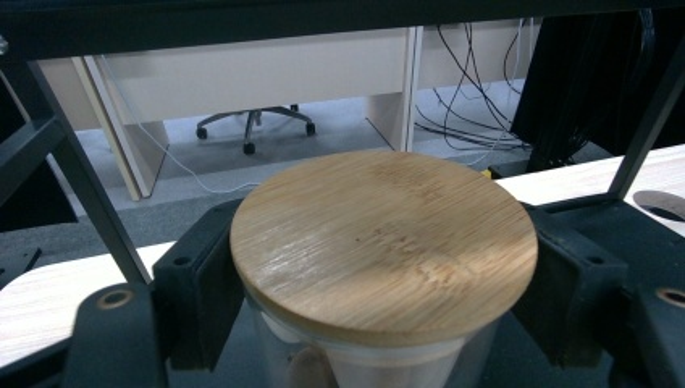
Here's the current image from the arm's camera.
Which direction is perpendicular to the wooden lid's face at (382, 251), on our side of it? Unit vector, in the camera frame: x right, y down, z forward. x=-0.02, y=-0.82, z=-0.57
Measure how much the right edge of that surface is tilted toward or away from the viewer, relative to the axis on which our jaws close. Toward by 1 degree.
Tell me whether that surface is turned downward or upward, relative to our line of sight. Up.
